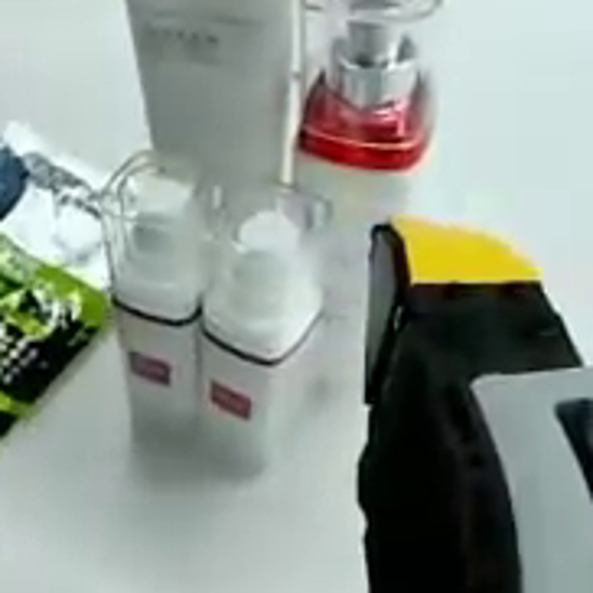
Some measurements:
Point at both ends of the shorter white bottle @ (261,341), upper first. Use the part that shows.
(277,209) and (236,470)
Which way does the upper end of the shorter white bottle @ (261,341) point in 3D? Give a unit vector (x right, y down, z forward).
[0.07, -0.67, -0.73]
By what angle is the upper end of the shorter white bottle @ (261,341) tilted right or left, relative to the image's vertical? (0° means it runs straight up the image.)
9 degrees right
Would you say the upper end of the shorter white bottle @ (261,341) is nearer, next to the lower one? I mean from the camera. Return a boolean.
true
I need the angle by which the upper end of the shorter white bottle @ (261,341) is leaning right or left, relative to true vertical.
1 degree right
